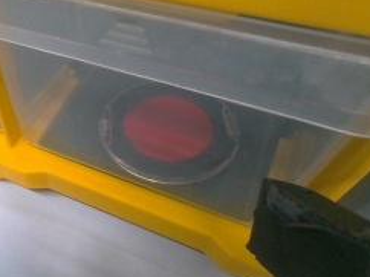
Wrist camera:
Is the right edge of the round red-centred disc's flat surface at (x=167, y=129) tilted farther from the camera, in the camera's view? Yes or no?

no

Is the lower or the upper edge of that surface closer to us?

the upper edge

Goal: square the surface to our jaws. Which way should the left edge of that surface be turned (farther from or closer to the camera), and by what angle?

turn it closer to the camera by 28 degrees

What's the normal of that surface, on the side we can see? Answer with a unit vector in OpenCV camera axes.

(-0.30, 0.70, -0.65)

